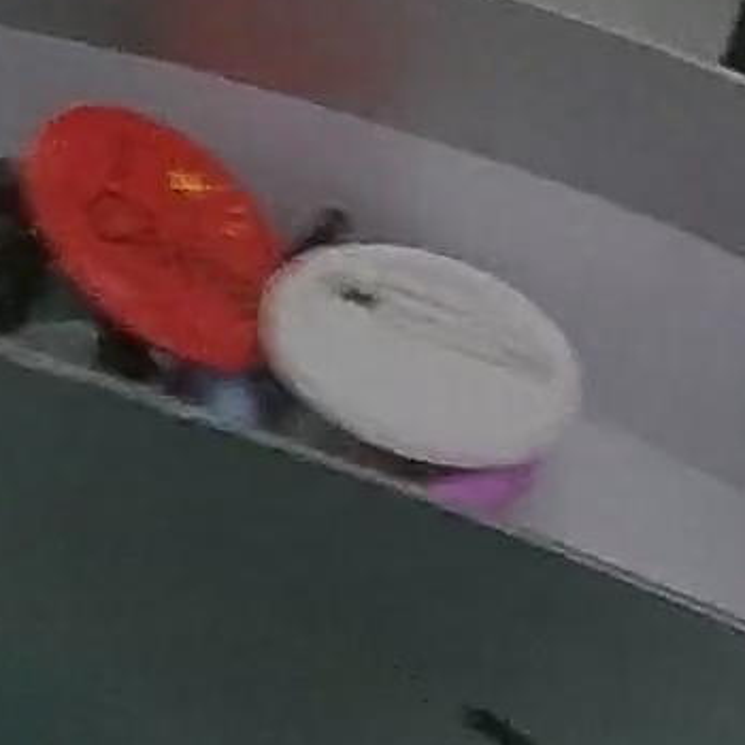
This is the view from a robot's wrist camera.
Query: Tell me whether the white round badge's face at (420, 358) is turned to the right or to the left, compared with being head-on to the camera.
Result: Right.
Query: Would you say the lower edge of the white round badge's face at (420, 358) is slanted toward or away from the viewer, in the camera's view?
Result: Toward.
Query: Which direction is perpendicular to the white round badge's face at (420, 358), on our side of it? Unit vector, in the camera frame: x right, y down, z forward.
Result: [0.23, -0.73, -0.64]
